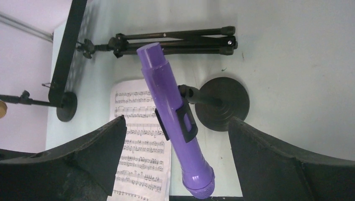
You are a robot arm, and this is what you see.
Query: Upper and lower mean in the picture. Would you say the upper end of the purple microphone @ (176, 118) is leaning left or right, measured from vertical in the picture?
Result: Left
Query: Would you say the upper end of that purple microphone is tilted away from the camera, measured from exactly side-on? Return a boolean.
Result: False
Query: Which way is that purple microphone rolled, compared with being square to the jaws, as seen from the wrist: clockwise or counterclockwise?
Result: Counterclockwise
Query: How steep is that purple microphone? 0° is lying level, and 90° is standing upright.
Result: 40 deg
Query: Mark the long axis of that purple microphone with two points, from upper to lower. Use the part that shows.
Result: (147, 44) and (207, 197)
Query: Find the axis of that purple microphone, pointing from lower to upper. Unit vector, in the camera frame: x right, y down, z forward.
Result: [-0.32, -0.86, -0.40]
